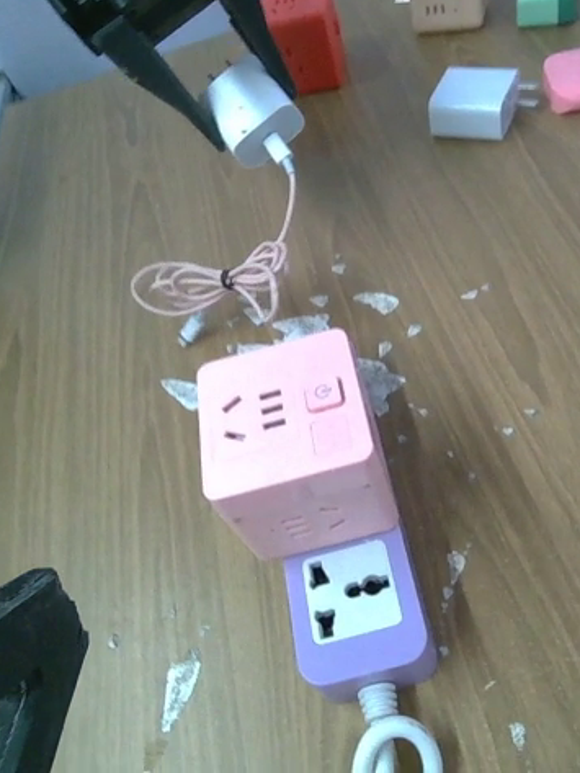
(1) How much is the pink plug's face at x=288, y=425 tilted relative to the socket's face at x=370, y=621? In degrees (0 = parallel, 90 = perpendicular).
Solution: 2°
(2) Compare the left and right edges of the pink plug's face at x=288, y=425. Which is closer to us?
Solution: Right
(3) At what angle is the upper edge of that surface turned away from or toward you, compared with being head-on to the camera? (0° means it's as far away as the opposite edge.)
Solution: 32° away
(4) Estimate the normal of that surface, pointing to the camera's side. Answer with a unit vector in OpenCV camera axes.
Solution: x=-0.27, y=-0.56, z=-0.78
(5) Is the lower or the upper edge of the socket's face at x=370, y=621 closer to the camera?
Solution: Lower
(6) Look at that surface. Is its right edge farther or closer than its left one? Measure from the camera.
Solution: Closer
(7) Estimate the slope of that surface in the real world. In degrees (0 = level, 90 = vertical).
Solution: 0°
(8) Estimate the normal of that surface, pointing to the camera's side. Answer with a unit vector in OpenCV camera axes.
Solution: x=-0.27, y=-0.58, z=-0.76
